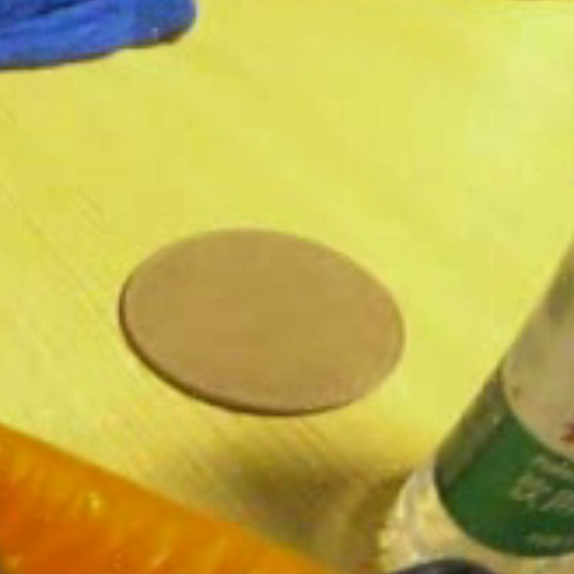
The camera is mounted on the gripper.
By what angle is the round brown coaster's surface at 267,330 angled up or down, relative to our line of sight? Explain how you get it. Normal (right, down, forward): [0.29, -0.73, -0.61]
Result: up by 47°
